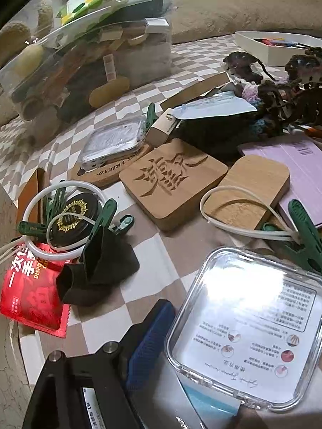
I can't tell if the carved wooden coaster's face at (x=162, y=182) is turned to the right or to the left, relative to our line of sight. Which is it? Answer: Left
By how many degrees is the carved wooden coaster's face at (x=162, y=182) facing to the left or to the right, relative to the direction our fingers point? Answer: 1 deg left
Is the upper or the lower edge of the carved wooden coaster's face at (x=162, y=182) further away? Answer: Upper
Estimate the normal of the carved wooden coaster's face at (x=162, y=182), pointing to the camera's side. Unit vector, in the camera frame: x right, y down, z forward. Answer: x=-0.32, y=-0.61, z=-0.73
